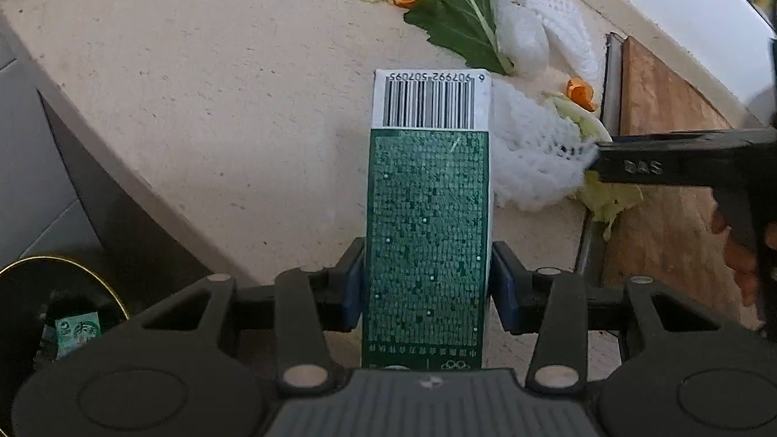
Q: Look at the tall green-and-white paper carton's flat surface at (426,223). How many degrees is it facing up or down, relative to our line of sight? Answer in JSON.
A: {"direction": "down", "degrees": 3}
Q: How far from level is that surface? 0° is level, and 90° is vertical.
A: 42 deg
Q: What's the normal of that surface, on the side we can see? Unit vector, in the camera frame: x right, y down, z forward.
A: x=-0.14, y=0.05, z=-0.99
